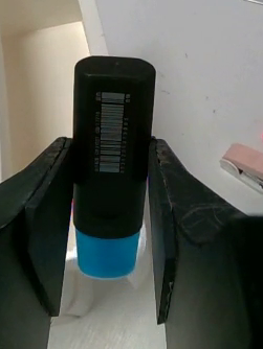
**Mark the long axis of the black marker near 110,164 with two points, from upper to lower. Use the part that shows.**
119,57 and 100,278

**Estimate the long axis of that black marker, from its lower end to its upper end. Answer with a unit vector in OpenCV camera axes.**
(0.10, -0.87, -0.49)

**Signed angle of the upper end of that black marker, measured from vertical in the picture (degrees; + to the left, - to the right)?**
-5

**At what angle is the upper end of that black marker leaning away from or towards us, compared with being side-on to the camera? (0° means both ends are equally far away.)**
30° towards.

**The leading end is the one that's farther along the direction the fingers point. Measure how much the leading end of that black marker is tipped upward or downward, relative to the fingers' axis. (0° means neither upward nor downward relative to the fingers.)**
59° up.

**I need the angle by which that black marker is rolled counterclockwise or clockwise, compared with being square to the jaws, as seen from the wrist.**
6° CW.

